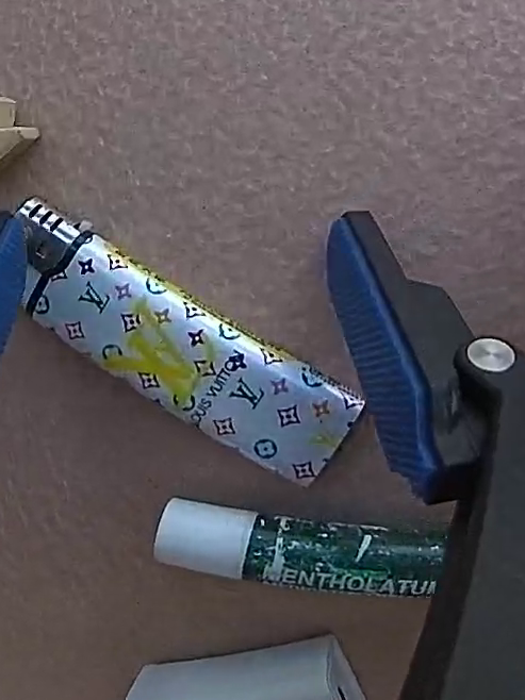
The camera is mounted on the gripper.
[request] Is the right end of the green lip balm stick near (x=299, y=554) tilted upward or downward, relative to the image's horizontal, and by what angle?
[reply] 8 deg down
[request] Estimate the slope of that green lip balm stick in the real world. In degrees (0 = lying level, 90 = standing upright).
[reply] 1 deg
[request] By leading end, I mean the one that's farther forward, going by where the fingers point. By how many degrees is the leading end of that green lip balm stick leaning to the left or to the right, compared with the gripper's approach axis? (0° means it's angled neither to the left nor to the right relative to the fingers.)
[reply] 72 deg left
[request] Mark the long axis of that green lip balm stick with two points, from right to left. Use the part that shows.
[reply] (x=444, y=568) and (x=156, y=526)
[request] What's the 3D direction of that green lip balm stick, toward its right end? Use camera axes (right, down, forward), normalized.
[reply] x=0.98, y=0.17, z=-0.11
